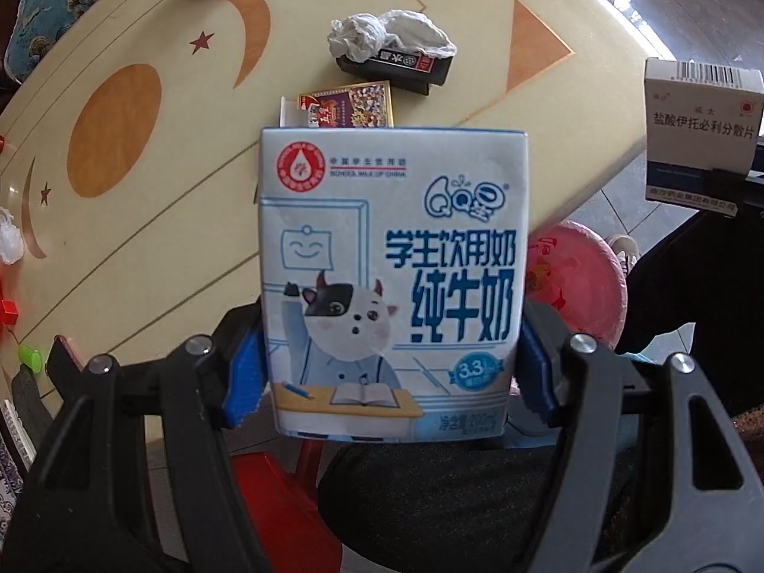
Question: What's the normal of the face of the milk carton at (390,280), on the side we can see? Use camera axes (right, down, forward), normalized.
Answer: (0.00, 0.28, -0.96)

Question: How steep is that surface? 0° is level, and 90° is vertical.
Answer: 18°

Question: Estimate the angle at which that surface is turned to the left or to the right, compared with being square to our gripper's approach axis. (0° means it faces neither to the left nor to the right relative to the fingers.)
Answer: 1° right

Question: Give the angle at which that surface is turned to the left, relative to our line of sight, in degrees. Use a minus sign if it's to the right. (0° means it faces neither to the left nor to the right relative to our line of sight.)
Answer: -1

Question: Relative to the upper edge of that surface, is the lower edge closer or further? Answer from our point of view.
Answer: further

